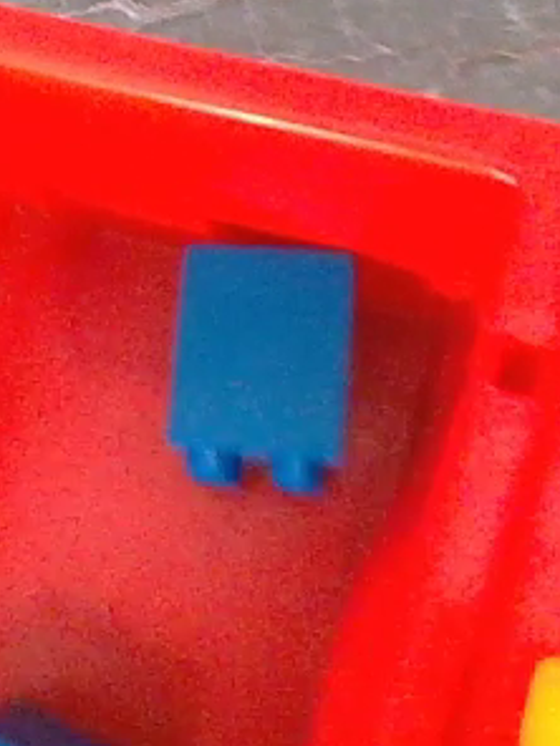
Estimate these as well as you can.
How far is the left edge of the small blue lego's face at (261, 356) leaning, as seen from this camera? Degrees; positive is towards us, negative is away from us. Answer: -6
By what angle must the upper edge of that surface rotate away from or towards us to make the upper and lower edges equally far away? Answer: turn it 12° towards us
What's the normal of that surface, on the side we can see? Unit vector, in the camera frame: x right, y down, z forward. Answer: (-0.08, -0.18, -0.98)
